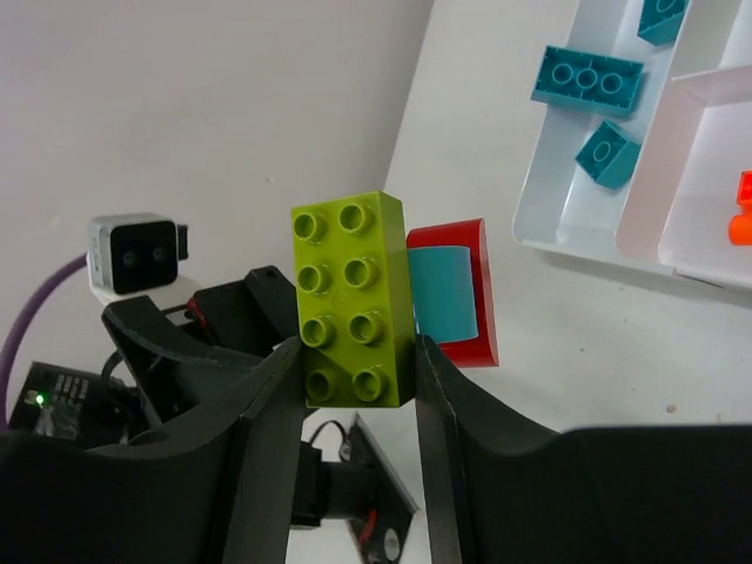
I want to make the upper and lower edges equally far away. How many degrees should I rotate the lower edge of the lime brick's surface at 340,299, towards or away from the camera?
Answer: Turn it away from the camera by 1°.
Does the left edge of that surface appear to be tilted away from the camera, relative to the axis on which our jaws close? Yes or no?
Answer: Yes.
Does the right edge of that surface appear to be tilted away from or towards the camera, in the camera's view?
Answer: Towards.
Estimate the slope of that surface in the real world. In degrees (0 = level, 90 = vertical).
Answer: 51°.
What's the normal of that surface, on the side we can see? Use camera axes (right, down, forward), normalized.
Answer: [-0.30, -0.06, -0.95]
